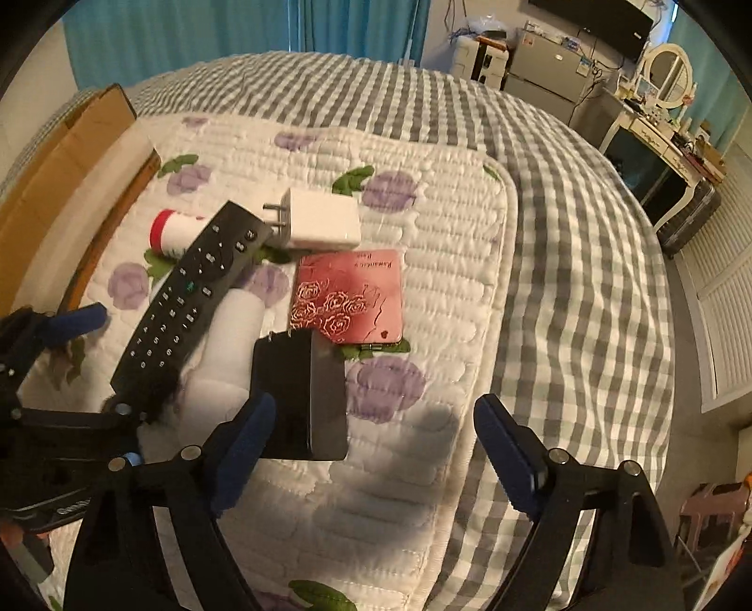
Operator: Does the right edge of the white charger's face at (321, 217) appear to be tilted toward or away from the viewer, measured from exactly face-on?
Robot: Away
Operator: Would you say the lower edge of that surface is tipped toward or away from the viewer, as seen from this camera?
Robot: Toward
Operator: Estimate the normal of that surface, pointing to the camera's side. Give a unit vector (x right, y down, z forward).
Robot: [0.55, -0.19, -0.81]
